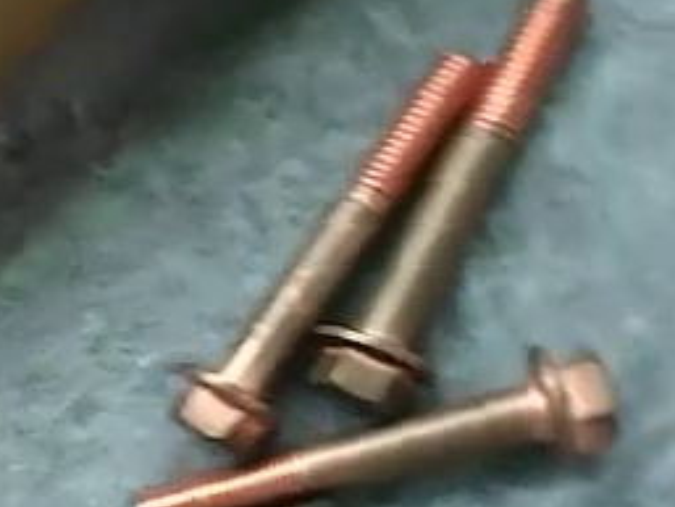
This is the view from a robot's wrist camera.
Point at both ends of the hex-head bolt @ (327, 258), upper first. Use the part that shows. (469, 57) and (201, 436)
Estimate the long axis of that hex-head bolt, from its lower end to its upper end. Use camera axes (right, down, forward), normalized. (0.54, -0.81, 0.25)
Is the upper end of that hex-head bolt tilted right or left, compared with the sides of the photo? right
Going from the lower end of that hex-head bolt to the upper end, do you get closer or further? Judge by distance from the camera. further
